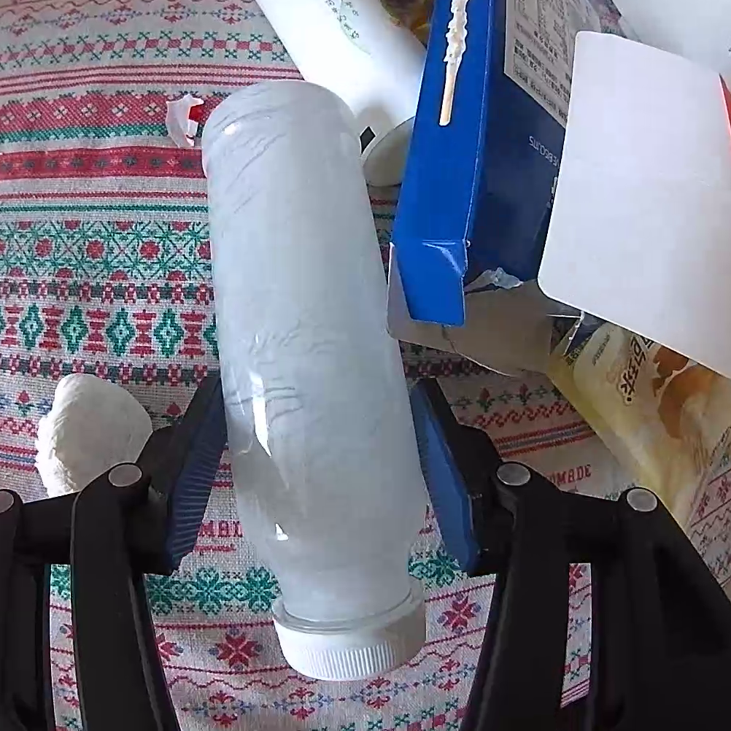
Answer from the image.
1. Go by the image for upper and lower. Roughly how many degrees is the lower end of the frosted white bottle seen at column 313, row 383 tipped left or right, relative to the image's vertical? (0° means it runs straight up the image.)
Right by 8°
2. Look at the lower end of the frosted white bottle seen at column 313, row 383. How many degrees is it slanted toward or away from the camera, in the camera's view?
Toward by 7°
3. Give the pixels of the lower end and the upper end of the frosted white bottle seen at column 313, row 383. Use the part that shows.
column 357, row 678 and column 276, row 81
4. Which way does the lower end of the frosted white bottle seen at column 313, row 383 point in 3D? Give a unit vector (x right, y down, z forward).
(0.15, 0.98, -0.10)
